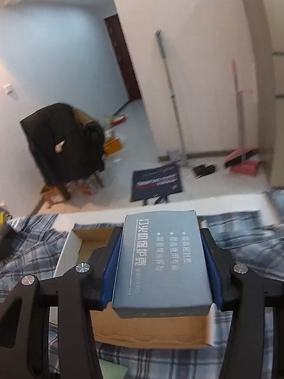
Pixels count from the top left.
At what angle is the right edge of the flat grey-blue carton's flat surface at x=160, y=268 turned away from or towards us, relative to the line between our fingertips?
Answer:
3 degrees towards
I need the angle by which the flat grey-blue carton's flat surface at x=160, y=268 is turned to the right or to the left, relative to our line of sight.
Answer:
3 degrees left
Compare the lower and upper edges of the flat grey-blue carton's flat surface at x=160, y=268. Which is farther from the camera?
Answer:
upper
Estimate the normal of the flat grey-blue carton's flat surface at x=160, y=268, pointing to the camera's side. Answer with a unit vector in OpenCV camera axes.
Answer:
x=-0.11, y=-0.78, z=-0.61
